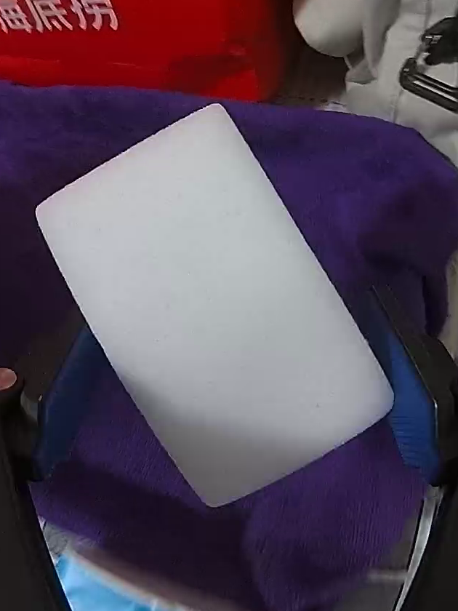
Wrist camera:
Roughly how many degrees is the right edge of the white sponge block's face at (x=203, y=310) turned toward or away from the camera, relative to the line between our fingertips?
3 deg toward the camera
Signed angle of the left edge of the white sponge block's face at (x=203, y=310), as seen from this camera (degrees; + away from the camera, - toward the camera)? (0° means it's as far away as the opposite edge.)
7
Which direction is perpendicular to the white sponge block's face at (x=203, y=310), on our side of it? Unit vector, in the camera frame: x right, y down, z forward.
(-0.06, 0.01, -1.00)
